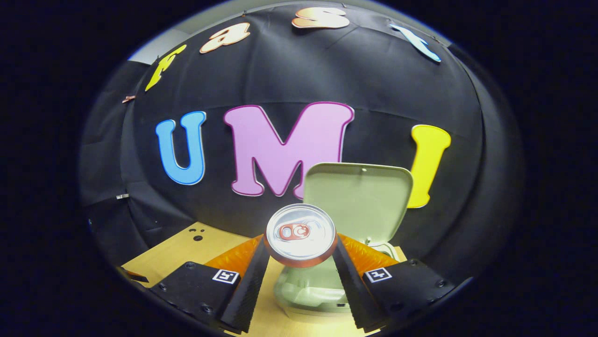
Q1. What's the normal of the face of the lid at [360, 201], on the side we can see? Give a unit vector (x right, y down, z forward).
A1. (-0.23, 0.21, -0.95)

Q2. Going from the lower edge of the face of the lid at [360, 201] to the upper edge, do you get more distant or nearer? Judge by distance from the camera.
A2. nearer

